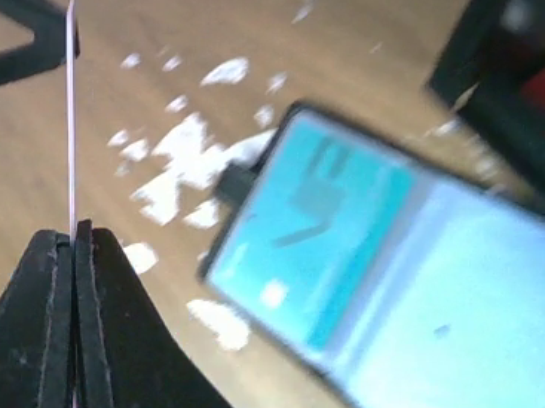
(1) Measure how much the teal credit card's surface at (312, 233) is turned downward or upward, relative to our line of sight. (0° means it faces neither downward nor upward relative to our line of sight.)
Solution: upward by 3°
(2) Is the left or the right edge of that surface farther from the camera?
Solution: the left edge
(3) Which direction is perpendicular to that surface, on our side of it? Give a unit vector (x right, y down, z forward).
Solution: x=-0.36, y=-0.09, z=-0.93
